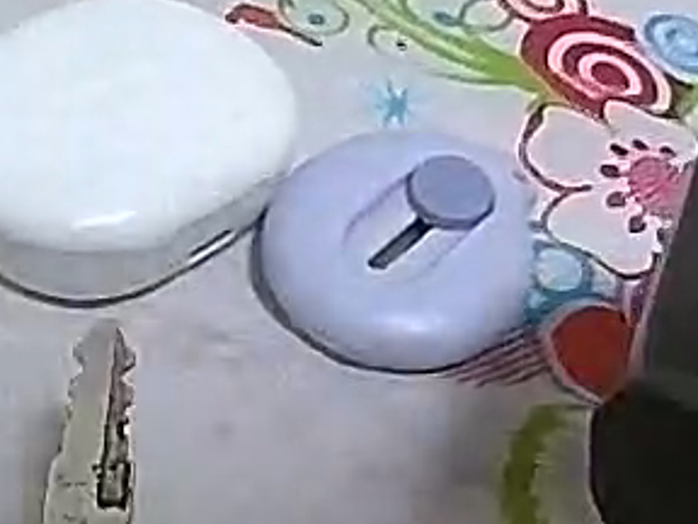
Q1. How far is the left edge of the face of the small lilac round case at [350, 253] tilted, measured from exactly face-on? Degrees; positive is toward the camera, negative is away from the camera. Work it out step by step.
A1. Normal (right, down, forward): x=0.14, y=-0.57, z=-0.81
Result: 10

